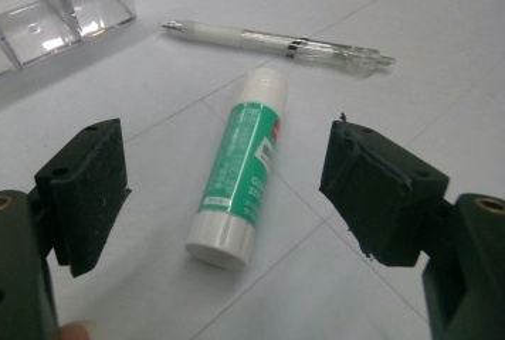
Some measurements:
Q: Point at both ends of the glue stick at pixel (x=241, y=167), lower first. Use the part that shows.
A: (x=215, y=264) and (x=267, y=68)
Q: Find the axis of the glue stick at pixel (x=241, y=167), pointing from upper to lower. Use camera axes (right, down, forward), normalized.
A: (-0.21, 0.85, -0.48)
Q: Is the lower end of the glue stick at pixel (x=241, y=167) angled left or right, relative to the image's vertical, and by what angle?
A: Left by 15 degrees.
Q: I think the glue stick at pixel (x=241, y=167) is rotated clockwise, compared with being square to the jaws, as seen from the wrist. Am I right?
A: Yes.
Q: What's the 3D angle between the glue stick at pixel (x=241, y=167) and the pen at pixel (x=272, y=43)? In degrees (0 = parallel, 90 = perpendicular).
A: 84 degrees.
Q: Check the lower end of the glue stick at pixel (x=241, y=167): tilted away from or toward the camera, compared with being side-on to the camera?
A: Toward the camera.
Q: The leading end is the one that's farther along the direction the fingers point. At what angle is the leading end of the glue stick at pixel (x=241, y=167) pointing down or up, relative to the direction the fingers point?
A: Up by 45 degrees.
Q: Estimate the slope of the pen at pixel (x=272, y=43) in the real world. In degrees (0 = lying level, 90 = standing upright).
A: 2 degrees.
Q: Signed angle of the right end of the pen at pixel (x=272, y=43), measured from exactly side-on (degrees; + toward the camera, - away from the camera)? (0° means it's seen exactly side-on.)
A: -6
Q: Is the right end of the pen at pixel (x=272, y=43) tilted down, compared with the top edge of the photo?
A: Yes.
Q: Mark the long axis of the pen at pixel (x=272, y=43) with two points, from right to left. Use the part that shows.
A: (x=392, y=64) and (x=162, y=24)
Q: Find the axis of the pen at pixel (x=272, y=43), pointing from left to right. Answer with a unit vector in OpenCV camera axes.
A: (0.98, 0.18, 0.12)
